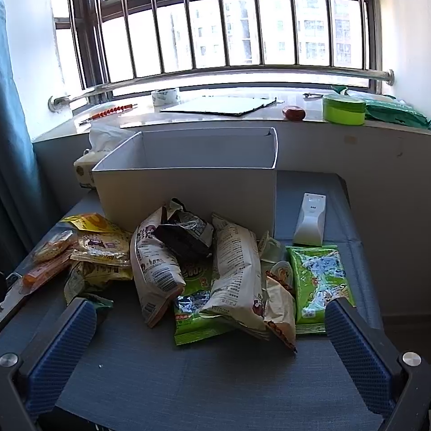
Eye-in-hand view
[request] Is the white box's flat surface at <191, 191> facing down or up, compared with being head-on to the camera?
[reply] down
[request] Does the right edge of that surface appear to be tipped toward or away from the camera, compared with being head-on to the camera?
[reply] toward the camera
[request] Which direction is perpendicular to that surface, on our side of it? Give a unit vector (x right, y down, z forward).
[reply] (-0.18, 0.54, -0.82)
